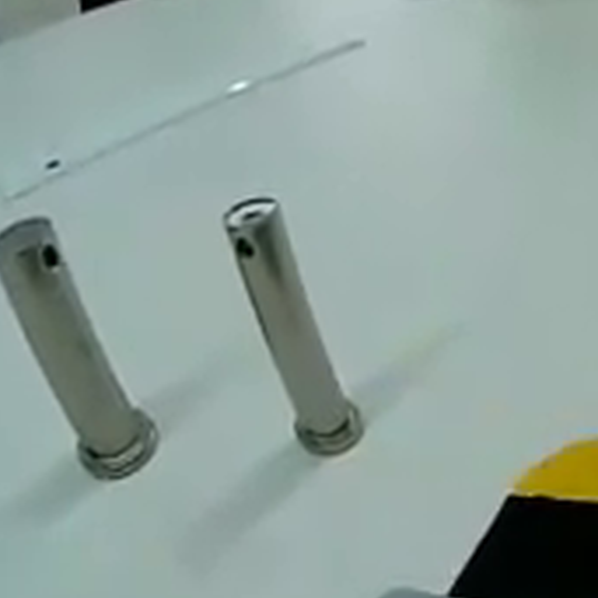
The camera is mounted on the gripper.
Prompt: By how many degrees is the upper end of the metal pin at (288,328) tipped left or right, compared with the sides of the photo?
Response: 20 degrees left.

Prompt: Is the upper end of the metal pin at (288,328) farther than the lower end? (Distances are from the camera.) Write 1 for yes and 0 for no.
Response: 0

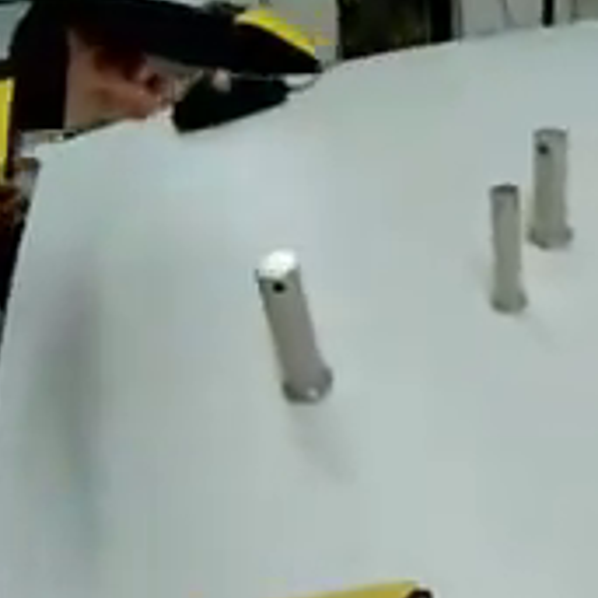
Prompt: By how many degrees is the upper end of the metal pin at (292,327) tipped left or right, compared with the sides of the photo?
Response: 15 degrees left.

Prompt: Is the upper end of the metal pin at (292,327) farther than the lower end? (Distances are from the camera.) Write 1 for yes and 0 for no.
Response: 0

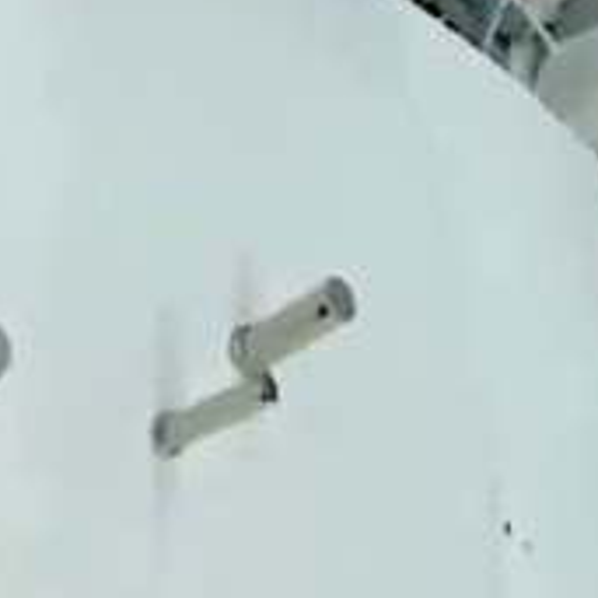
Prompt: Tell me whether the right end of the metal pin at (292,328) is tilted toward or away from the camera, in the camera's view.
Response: Toward the camera.

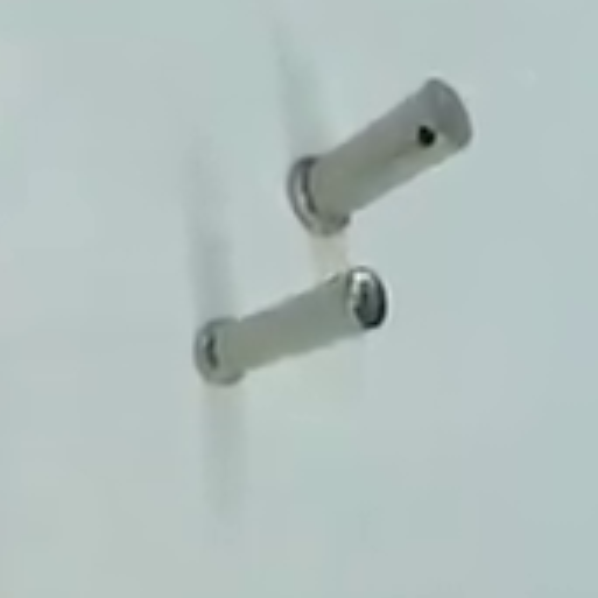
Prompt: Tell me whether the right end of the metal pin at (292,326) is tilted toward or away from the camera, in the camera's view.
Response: Toward the camera.

